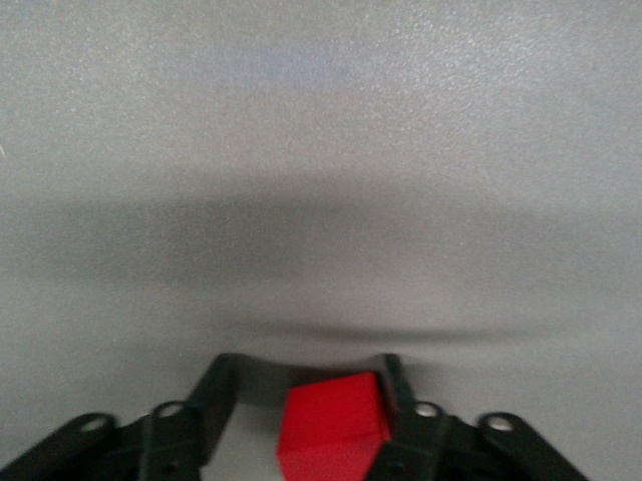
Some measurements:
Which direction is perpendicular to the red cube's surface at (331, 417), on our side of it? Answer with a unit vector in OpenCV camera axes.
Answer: [-0.26, -0.89, -0.37]
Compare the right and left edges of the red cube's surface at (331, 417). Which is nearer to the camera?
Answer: Right
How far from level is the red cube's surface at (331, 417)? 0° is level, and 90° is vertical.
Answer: 79 degrees
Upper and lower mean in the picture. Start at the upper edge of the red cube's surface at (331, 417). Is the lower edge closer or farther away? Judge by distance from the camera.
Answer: Closer
